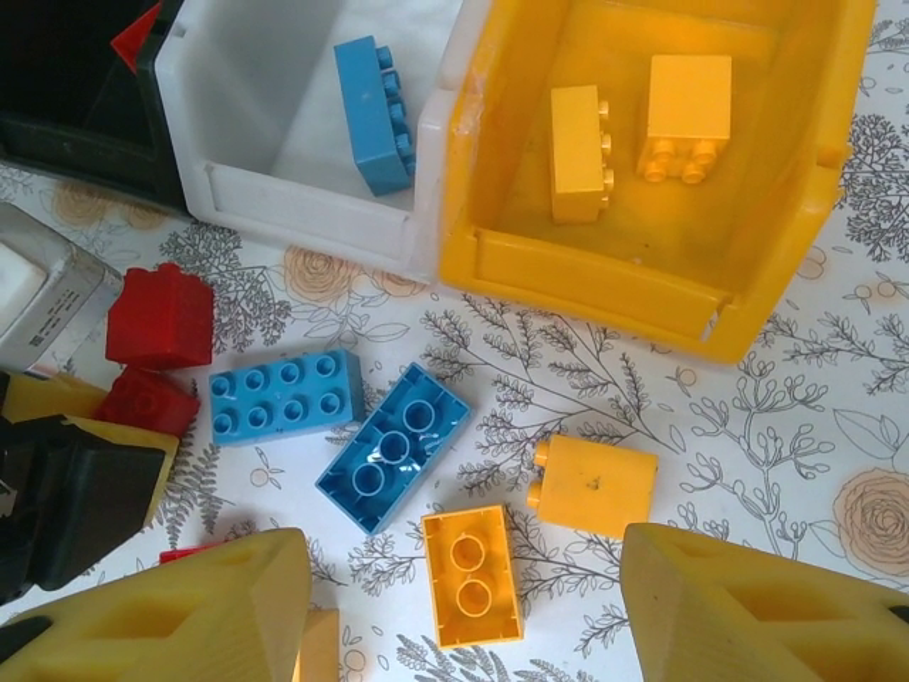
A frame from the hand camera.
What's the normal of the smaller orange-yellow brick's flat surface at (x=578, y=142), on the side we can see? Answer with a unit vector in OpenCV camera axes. [-0.13, -0.22, -0.97]
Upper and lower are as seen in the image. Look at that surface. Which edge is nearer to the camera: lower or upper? Lower.
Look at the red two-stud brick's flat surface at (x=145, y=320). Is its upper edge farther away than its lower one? Yes.
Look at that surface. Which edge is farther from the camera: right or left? Left.
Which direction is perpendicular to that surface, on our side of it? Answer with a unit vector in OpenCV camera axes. [-0.15, -0.22, -0.96]
